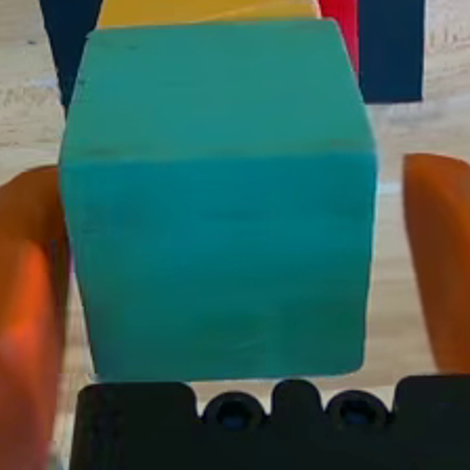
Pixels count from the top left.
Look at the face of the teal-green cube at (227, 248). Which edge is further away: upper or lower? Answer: the lower edge
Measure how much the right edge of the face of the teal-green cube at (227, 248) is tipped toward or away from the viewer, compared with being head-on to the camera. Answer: 3 degrees away from the viewer
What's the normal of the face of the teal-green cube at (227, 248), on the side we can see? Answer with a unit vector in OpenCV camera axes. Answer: (0.05, 0.58, -0.81)
